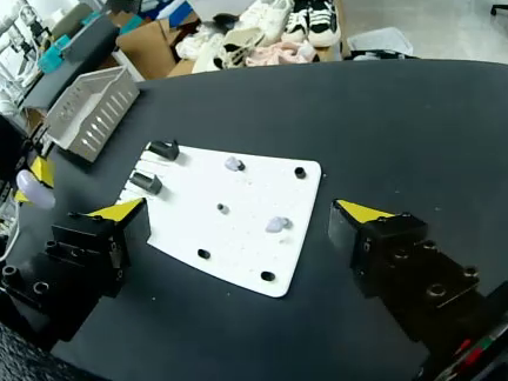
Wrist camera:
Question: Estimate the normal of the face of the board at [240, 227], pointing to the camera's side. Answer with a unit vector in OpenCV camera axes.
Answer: [-0.35, -0.39, -0.85]

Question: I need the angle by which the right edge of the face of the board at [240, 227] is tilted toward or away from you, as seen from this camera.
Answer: toward by 24 deg

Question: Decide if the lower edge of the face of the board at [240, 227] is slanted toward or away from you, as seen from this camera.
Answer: toward

